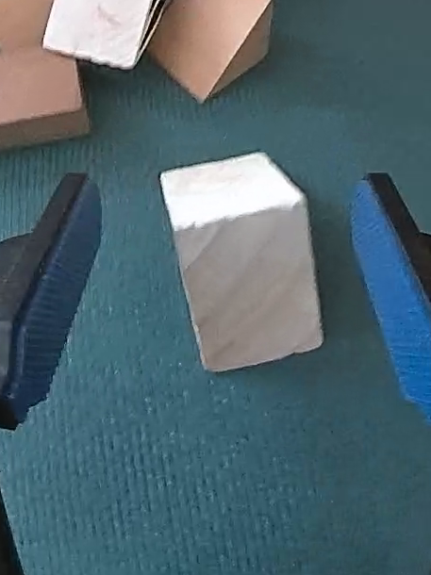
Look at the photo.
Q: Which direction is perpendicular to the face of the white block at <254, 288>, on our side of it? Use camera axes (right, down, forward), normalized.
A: x=0.10, y=0.54, z=-0.84
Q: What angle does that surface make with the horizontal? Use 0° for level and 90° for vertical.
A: 50 degrees
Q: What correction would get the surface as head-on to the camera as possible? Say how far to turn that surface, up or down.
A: turn it 33 degrees up
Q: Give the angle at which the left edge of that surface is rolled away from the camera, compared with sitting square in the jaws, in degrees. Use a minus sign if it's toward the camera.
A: -7
